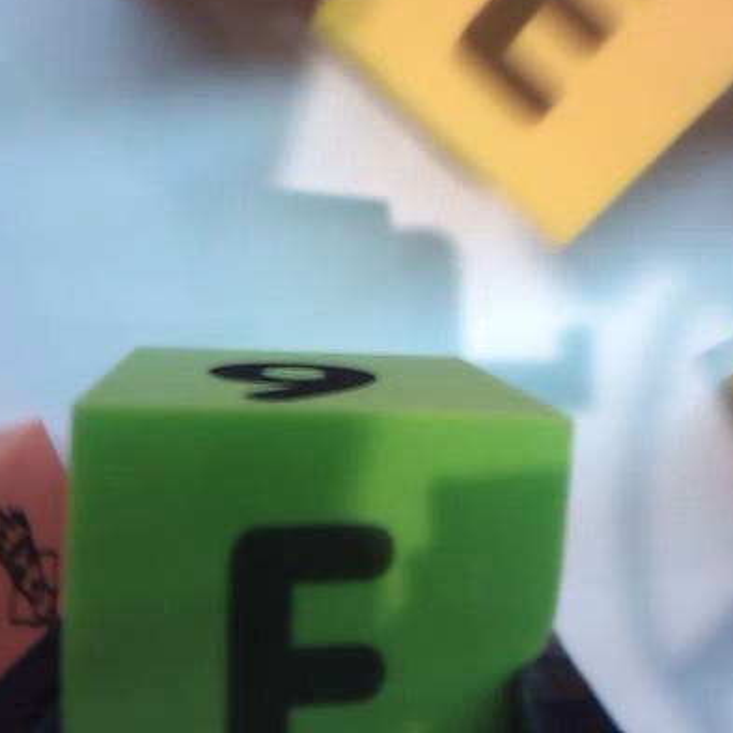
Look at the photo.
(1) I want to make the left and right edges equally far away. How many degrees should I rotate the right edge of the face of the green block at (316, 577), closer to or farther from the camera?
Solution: Turn it closer to the camera by 4 degrees.
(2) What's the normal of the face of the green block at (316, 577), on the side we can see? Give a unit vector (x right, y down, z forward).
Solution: (0.13, -0.01, -0.99)
